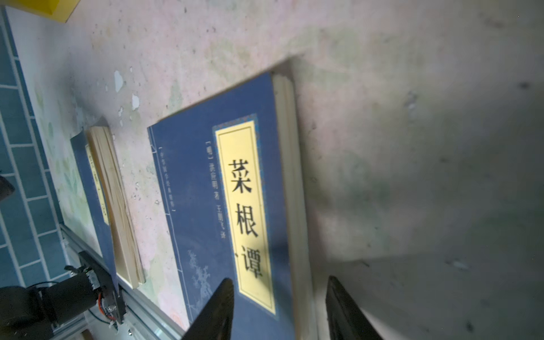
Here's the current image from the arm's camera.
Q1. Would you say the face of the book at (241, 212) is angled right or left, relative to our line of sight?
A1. left

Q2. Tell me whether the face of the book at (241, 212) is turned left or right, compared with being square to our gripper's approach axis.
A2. left

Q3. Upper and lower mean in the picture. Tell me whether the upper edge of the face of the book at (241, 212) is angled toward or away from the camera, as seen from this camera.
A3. toward

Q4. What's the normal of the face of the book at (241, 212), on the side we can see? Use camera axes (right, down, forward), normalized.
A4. [-0.61, 0.13, -0.78]

